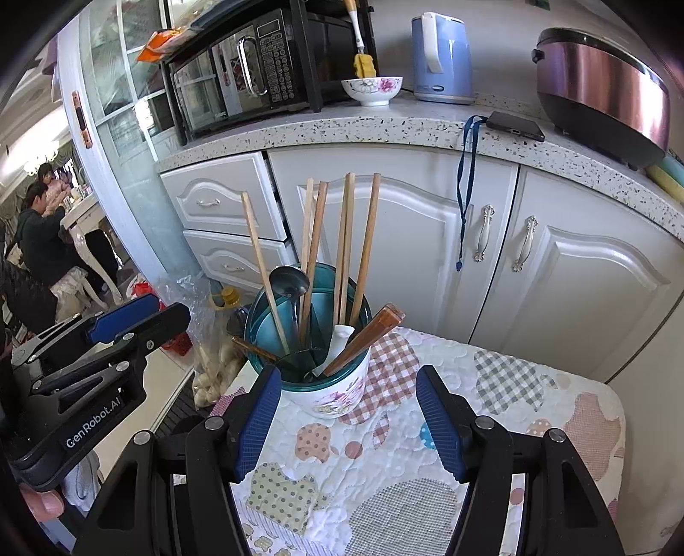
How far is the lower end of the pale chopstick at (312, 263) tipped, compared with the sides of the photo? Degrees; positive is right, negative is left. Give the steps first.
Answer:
Ends: lower (302, 345); upper (324, 181)
Result: -8
